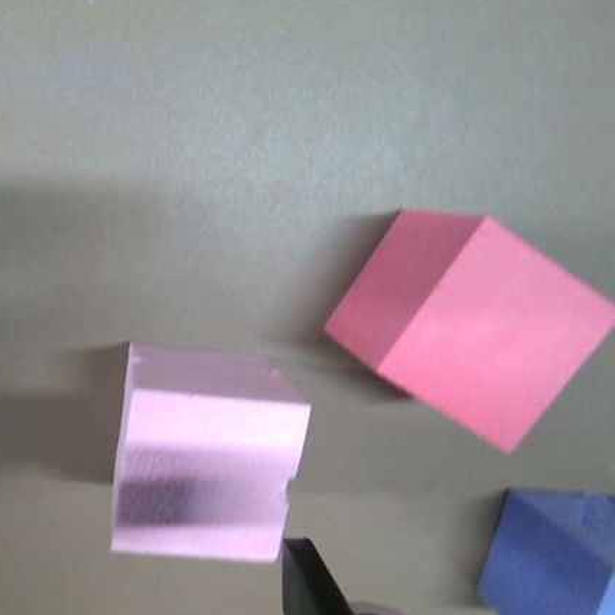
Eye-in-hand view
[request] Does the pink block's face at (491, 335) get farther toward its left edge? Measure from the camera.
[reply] nope
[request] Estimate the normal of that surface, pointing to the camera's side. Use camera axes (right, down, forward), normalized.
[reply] (0.25, 0.17, -0.95)
